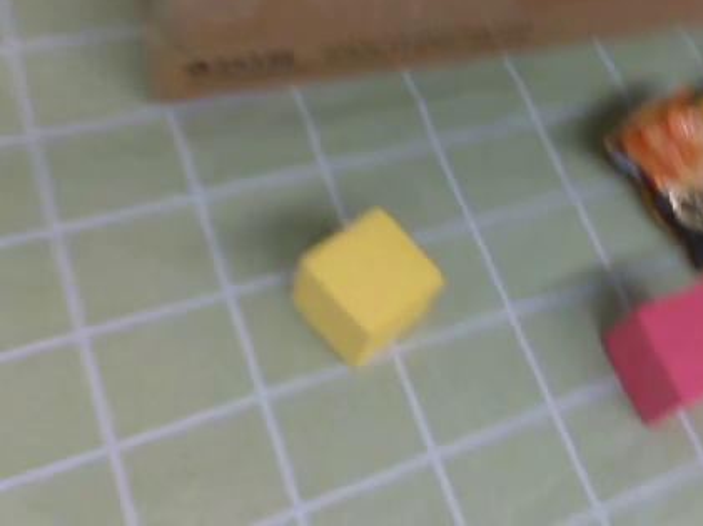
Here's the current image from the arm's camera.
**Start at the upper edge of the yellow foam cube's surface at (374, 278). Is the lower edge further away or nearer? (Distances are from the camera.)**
Nearer.

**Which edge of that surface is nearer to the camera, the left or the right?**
The left edge.

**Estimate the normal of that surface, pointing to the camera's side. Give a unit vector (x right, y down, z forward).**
(0.12, -0.42, -0.90)

